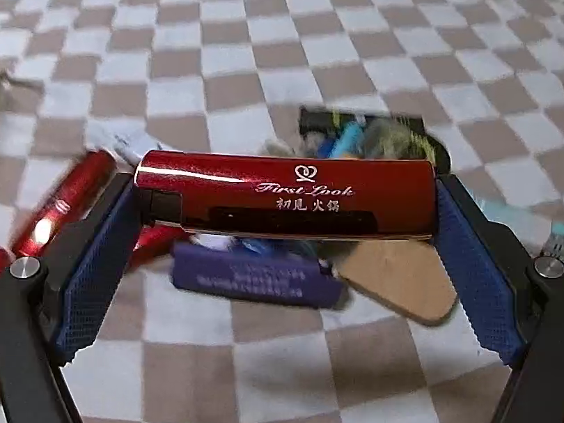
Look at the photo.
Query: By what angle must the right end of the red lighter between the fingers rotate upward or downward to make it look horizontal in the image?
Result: Turn it up by 2°.
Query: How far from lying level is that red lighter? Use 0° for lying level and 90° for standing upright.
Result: 4°.
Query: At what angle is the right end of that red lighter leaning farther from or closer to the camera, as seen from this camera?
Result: Closer by 5°.
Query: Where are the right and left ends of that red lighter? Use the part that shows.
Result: x=438, y=198 and x=133, y=189
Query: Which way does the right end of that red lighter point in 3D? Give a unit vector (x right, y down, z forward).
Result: (1.00, 0.03, -0.08)
